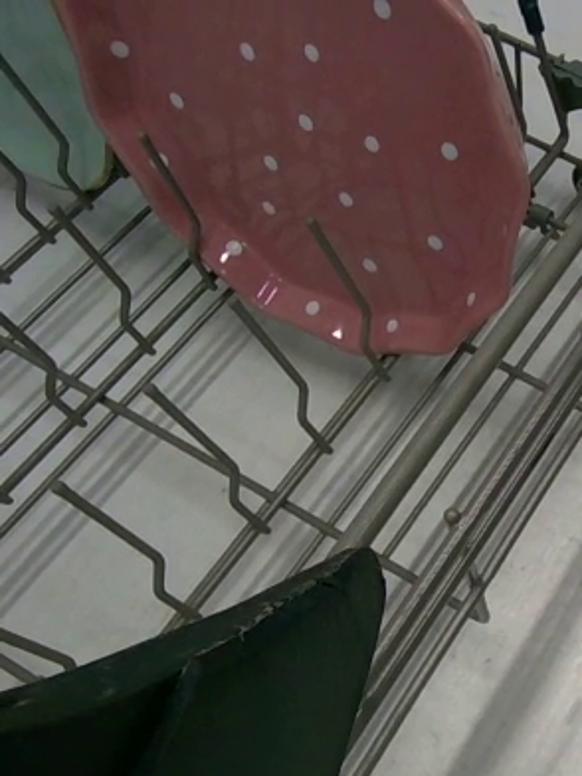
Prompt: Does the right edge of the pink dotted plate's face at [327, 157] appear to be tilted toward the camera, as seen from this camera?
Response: yes

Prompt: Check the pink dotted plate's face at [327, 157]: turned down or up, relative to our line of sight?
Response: down

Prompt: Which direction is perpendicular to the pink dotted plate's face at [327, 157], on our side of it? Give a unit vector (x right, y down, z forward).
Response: x=-0.57, y=0.63, z=-0.53

